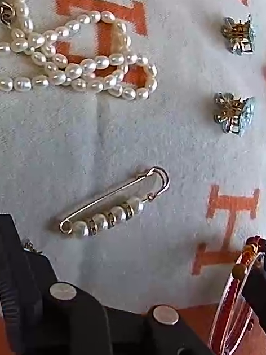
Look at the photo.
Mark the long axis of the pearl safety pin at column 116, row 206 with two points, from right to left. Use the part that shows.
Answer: column 168, row 175 and column 62, row 234
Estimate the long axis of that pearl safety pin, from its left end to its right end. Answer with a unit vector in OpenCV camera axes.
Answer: [0.77, -0.40, 0.50]
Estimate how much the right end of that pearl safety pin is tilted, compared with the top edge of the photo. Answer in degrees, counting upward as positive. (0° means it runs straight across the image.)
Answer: 29
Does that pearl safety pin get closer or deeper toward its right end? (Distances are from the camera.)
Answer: Deeper.
